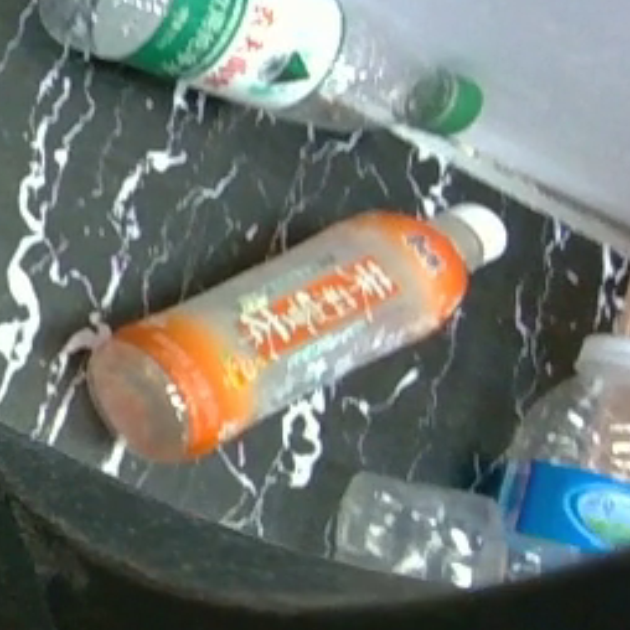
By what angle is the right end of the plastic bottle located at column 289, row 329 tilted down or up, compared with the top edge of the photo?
28 degrees up
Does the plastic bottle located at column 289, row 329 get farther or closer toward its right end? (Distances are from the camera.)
Farther
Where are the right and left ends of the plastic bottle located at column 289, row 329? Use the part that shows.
column 497, row 217 and column 108, row 425
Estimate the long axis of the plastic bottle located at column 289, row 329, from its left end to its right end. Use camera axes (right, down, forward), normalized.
[0.66, -0.42, 0.62]
